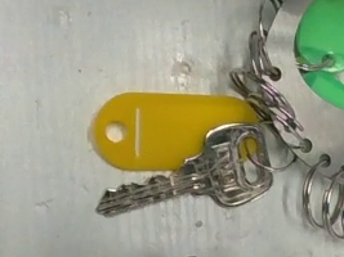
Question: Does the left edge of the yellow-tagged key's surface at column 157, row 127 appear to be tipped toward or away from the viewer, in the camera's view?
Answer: Toward the viewer

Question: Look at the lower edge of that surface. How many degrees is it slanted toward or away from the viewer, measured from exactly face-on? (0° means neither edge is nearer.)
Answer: Toward the viewer by 5°

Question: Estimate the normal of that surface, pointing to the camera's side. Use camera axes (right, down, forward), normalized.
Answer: [0.18, -0.08, -0.98]

